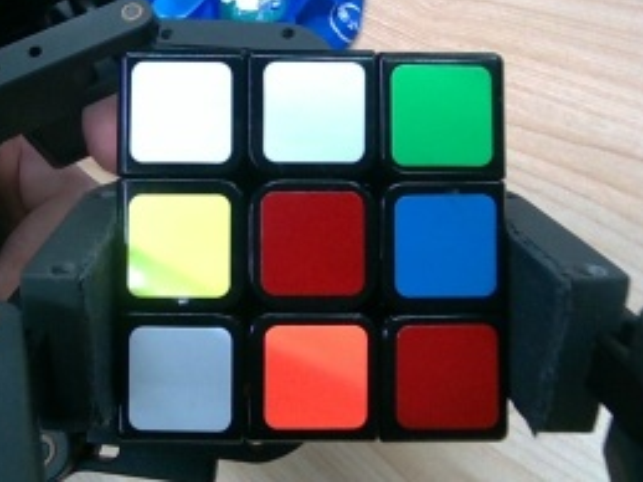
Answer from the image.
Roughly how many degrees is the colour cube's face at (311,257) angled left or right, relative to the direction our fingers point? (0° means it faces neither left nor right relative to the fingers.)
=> 0°
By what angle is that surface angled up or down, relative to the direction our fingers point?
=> Up by 21°
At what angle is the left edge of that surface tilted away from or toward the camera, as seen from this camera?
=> Toward by 6°
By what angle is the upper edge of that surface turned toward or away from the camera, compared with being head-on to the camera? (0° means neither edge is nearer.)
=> Toward by 4°
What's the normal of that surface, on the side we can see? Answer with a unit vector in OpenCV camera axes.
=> [0.13, 0.04, -0.99]
